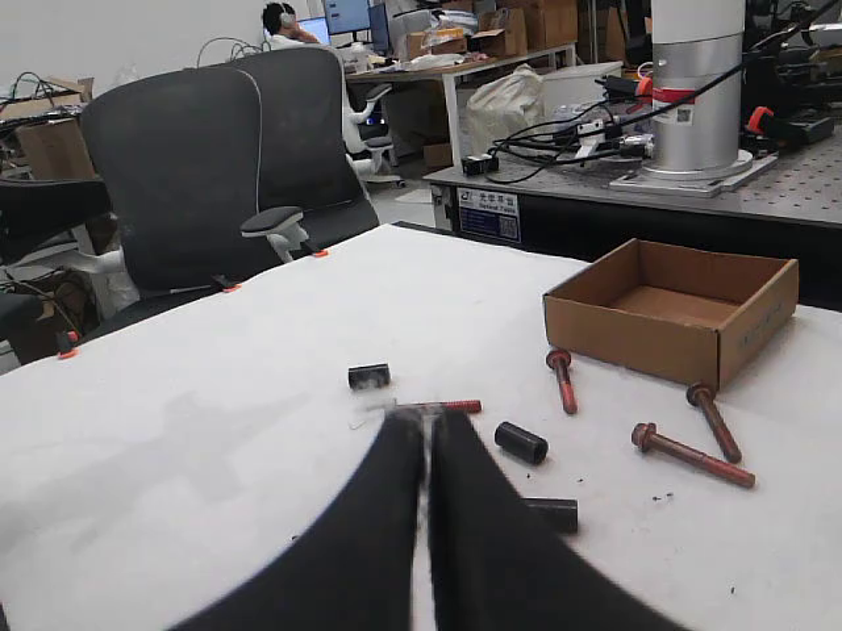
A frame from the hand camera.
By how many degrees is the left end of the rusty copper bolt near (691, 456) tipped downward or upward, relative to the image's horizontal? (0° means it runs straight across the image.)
Upward by 23 deg.
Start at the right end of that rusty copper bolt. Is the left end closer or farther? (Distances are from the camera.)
Farther.
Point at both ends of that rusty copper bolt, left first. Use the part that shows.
(633, 431) and (754, 483)
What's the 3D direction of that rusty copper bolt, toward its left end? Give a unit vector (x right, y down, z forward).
[-0.67, -0.25, 0.70]
